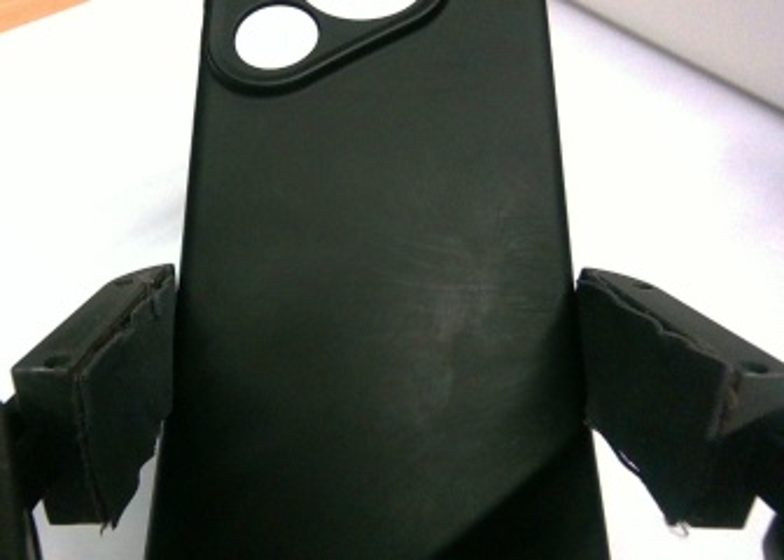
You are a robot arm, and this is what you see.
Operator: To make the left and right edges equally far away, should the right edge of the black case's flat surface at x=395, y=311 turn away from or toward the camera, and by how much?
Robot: Turn it toward the camera by 9 degrees.
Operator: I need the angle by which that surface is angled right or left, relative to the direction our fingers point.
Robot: Right by 1 degree.
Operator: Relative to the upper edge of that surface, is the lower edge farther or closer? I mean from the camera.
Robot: Closer.
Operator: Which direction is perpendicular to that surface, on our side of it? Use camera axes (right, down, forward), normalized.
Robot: x=0.15, y=-0.22, z=-0.96
